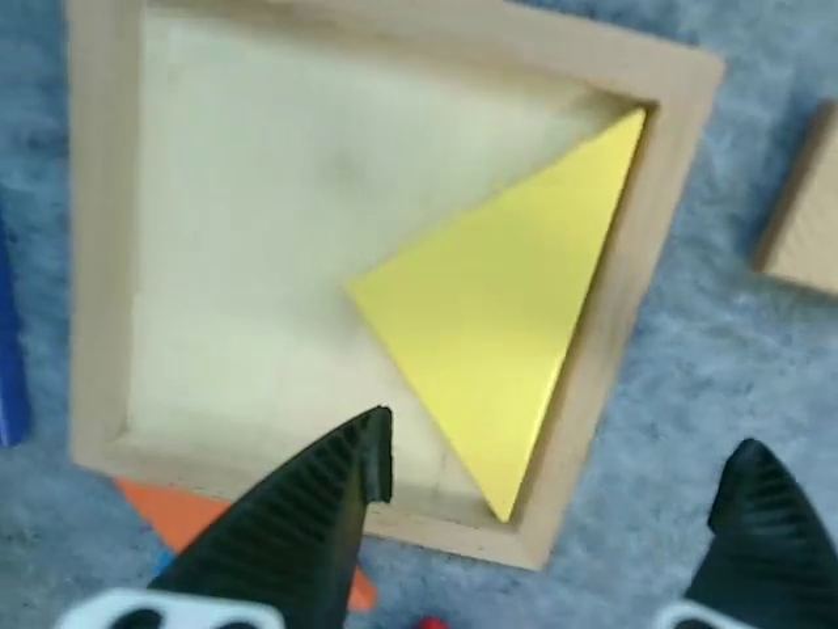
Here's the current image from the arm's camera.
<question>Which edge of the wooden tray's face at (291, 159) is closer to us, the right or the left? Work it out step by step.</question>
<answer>Normal (right, down, forward): (-0.20, 0.29, -0.94)
Result: right</answer>
